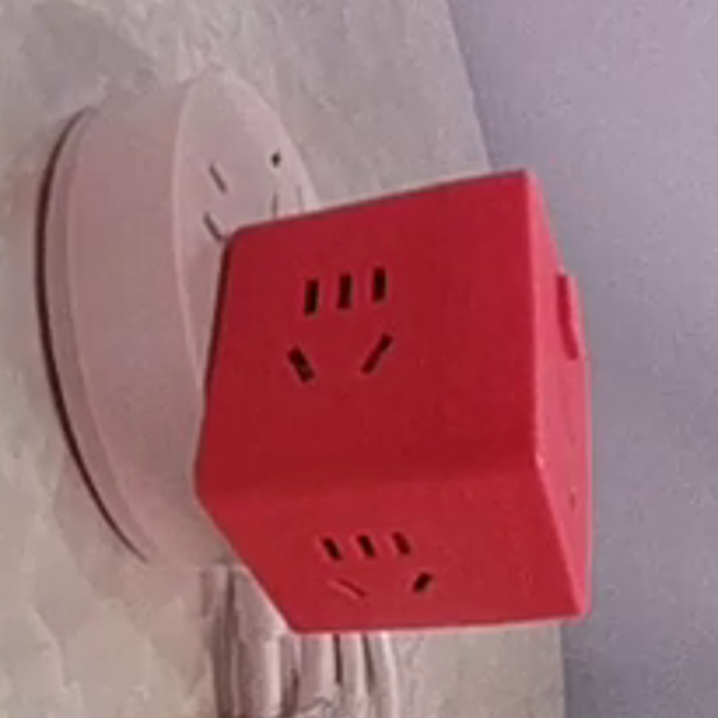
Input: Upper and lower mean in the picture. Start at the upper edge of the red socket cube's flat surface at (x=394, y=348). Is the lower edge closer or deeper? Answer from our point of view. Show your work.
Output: Normal (right, down, forward): [-0.32, -0.51, -0.80]
Result: closer
